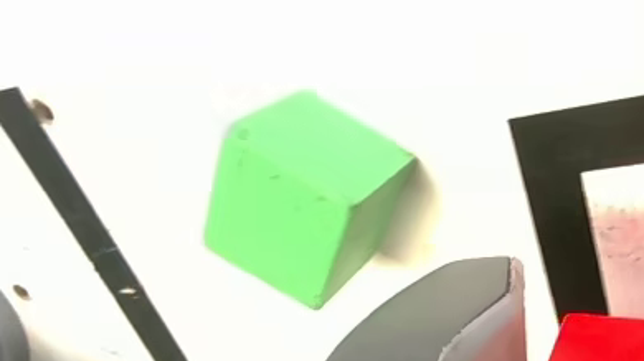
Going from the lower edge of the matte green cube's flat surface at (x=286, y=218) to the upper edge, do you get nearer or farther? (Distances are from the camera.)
nearer
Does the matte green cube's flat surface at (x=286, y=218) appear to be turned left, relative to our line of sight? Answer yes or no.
yes
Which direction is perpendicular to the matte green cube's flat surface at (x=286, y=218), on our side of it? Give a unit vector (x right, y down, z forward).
(-0.50, 0.34, -0.79)
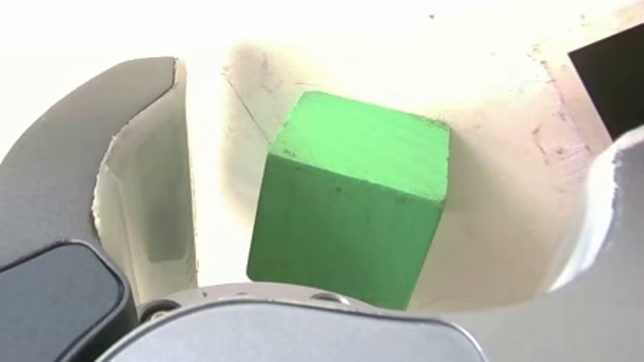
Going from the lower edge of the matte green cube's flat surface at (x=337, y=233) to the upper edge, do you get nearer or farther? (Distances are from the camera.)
nearer
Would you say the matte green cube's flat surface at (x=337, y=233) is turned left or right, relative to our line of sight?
left
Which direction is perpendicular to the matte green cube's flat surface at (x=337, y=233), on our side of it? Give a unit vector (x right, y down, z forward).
(-0.22, 0.47, -0.85)
